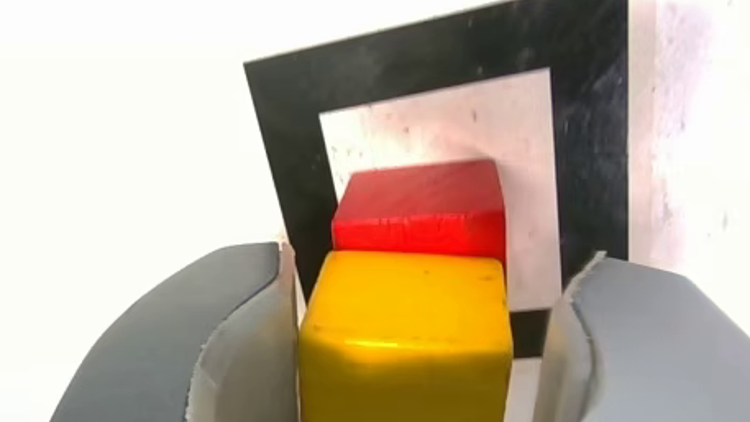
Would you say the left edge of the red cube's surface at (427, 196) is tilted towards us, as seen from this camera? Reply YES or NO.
NO

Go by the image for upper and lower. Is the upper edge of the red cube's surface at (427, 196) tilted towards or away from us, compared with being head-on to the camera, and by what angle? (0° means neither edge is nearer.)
away from us by 72°

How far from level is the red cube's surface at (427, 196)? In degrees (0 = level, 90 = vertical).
88°

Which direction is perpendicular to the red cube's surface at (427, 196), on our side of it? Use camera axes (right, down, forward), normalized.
(-0.10, -0.94, -0.31)

